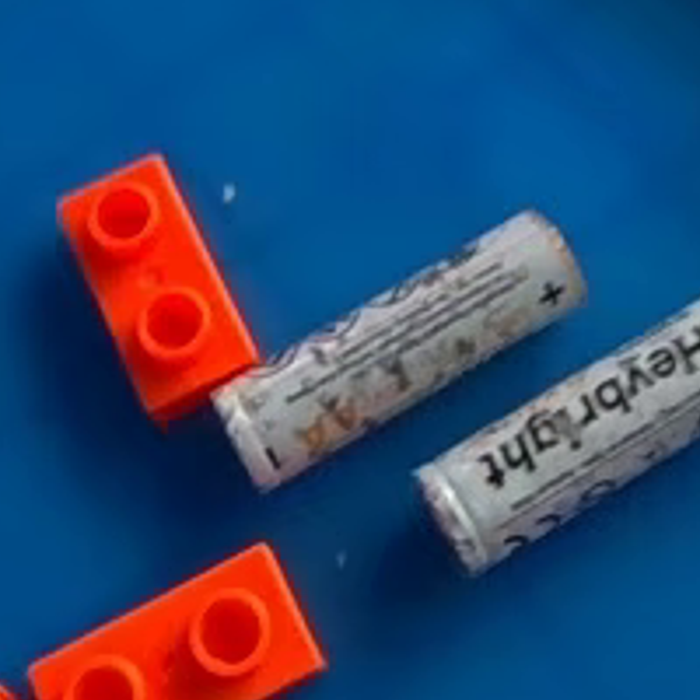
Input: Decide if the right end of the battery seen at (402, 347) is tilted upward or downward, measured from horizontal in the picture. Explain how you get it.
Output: Ends: right (568, 247); left (234, 447)
Result: up
